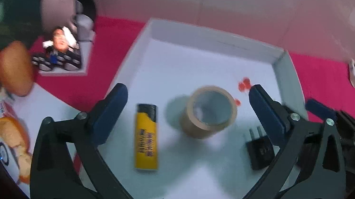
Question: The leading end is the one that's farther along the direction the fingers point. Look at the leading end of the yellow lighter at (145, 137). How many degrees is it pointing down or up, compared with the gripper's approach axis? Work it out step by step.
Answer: Ends: upper (145, 103); lower (147, 170)
Axis, lower to upper (right, down, forward): (-0.07, -0.93, 0.37)
Fingers: (0.05, -0.59, 0.81)
Result: 32° up

